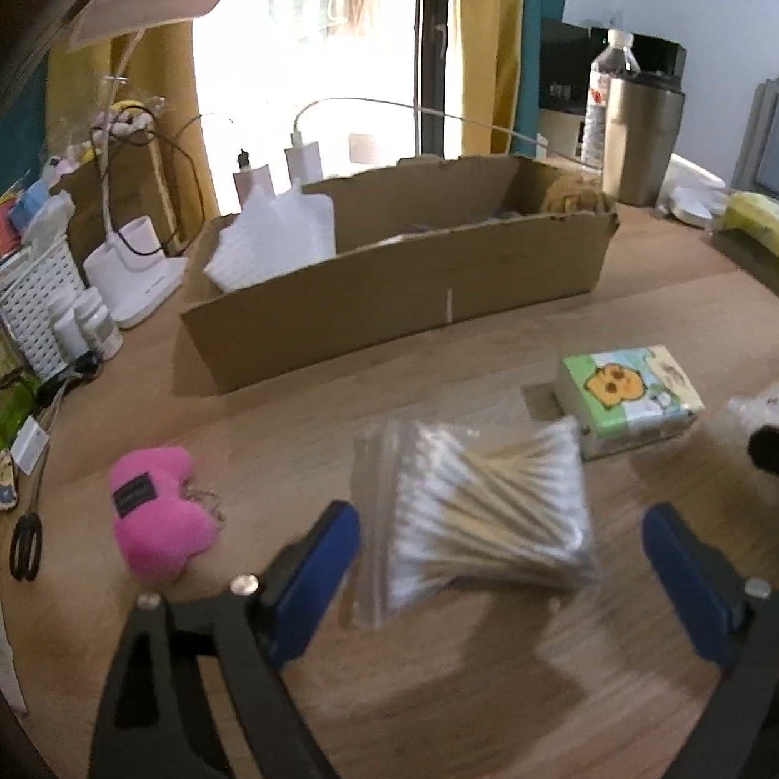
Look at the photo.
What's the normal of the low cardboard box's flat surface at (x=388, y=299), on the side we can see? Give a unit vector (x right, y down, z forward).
x=0.27, y=0.80, z=-0.54
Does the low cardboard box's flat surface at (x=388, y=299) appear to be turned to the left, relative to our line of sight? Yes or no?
no
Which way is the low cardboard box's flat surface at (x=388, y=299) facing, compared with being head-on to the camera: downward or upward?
down
